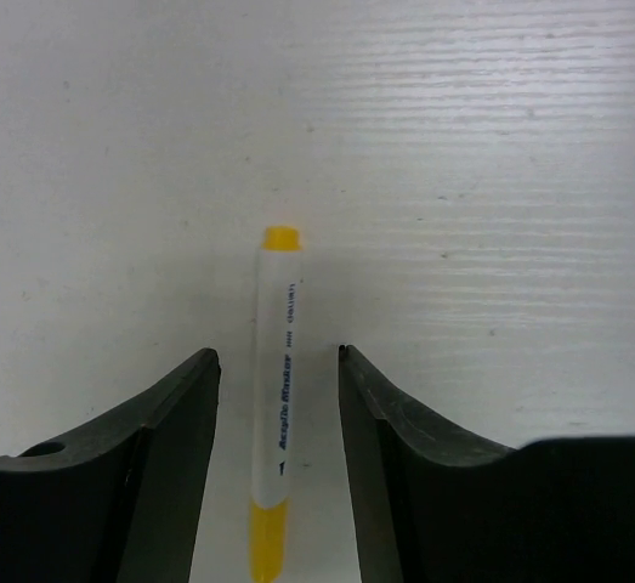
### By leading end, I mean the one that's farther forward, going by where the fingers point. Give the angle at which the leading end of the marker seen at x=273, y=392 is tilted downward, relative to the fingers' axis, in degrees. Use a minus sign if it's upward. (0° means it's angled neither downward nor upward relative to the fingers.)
-51

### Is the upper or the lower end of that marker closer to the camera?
upper

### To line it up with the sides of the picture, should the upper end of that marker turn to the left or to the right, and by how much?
turn it left by 2°

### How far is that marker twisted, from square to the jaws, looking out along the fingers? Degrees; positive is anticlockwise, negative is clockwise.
-4

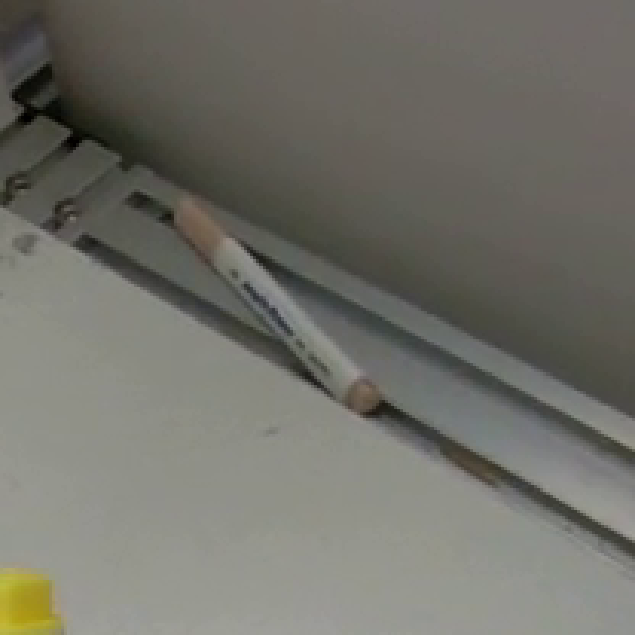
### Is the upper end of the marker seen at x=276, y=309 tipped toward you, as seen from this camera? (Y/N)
N

